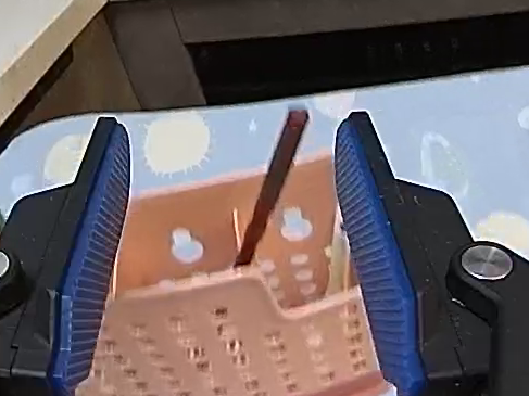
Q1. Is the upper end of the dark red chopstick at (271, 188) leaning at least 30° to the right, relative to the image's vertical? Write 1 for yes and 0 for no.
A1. 0

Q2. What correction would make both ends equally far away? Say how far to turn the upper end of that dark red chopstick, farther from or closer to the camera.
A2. turn it farther from the camera by 47°

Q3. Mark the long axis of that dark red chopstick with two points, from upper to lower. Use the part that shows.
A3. (301, 108) and (239, 268)

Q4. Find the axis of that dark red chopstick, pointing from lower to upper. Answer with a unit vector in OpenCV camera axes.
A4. (0.24, -0.64, -0.73)

